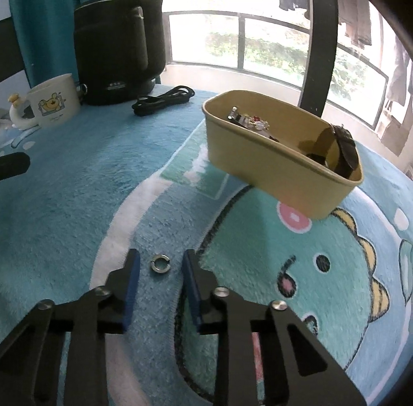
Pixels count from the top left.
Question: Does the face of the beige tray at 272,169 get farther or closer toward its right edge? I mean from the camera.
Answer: Closer

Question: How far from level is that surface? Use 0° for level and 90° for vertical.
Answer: 83°

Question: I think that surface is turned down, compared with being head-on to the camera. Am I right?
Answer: Yes

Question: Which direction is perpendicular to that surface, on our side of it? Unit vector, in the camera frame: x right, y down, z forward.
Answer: (-0.56, 0.68, -0.48)

